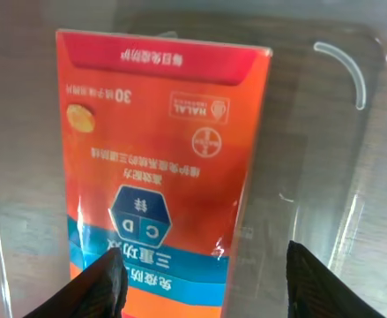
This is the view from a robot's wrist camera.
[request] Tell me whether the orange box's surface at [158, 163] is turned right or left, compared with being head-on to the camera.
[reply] left
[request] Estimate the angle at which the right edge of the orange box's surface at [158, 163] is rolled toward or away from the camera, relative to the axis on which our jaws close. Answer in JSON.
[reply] {"direction": "toward", "degrees": 12}
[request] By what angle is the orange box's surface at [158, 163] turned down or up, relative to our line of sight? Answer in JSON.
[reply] {"direction": "down", "degrees": 17}
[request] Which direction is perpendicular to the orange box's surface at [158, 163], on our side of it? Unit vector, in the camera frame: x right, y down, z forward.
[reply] x=-0.22, y=0.26, z=-0.94
